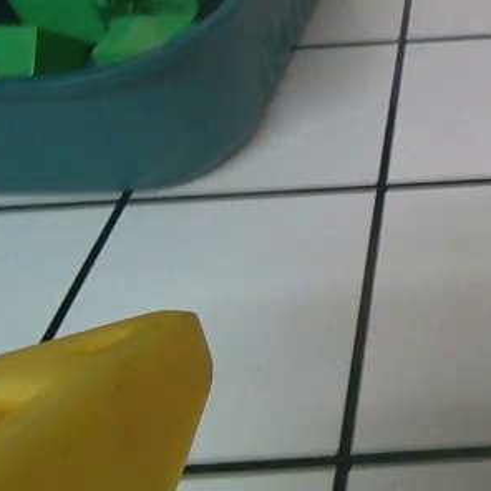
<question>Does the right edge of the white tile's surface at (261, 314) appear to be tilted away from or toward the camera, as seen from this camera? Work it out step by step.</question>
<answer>Normal (right, down, forward): [-0.29, -0.63, -0.72]
Result: toward</answer>
